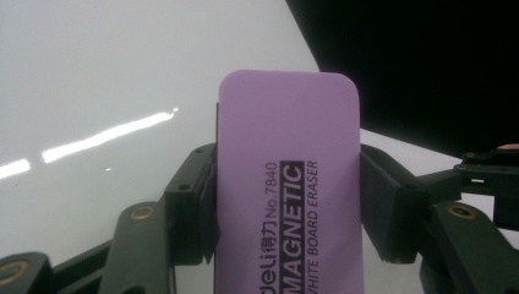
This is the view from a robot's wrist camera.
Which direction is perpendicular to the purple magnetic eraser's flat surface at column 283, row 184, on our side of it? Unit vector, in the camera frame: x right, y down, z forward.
[0.05, -0.10, -0.99]

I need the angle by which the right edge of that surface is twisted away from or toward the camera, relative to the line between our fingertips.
Away from the camera by 3 degrees

